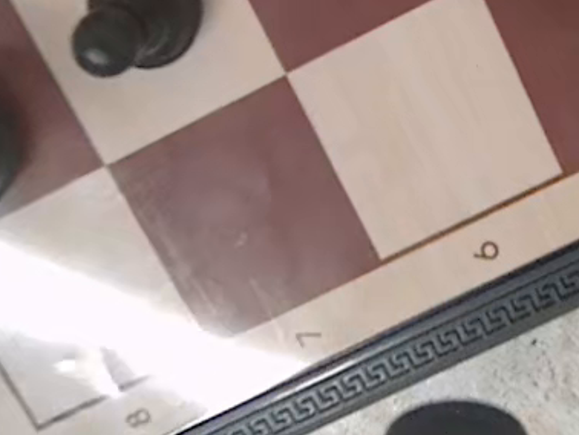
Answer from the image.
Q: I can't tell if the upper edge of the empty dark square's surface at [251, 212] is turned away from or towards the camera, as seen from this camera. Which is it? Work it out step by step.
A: Normal (right, down, forward): [-0.14, 0.40, -0.90]
Result: towards the camera
